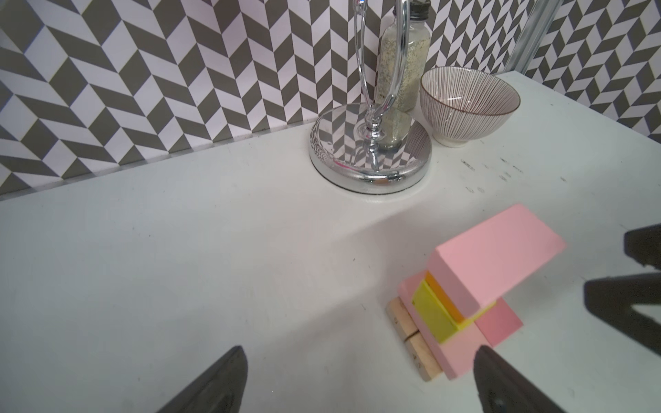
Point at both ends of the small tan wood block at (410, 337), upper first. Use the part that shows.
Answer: (390, 301) and (433, 378)
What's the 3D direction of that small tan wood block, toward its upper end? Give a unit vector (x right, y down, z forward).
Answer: (-0.39, -0.68, 0.62)
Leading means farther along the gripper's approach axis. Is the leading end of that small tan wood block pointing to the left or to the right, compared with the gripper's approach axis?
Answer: left
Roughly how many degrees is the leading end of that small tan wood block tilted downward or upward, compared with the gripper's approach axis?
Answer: up by 28 deg
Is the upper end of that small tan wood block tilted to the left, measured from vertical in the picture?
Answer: yes
